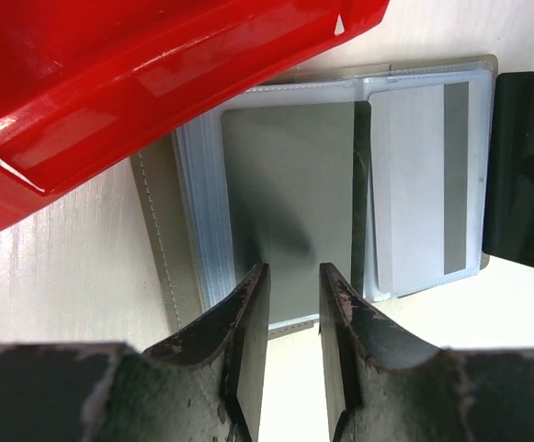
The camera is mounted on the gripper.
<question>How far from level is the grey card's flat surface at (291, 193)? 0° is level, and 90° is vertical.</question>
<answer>2°.</answer>
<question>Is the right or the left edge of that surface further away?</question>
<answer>Right.</answer>
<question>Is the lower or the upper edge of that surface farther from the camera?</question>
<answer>Lower.</answer>
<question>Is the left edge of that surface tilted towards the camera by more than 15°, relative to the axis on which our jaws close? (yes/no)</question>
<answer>Yes.</answer>
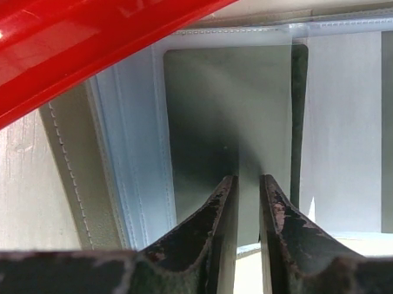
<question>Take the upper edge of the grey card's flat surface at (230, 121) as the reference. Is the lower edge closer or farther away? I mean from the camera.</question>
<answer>Farther away.</answer>
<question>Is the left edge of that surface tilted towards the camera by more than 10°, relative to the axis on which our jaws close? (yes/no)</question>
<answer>Yes.</answer>
